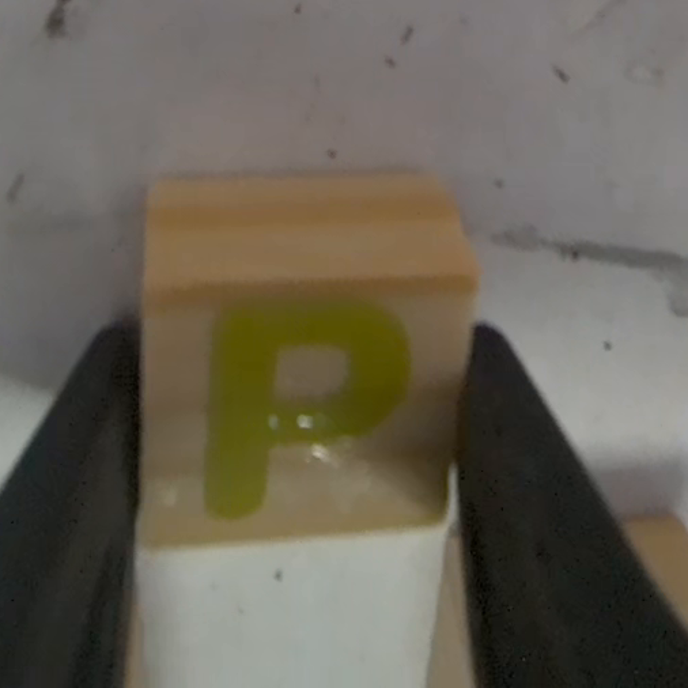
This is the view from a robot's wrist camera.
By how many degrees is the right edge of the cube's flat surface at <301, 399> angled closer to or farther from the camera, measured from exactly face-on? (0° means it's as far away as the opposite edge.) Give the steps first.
Normal (right, down, forward): (0.12, 0.67, -0.73)
Result: 7° farther from the camera
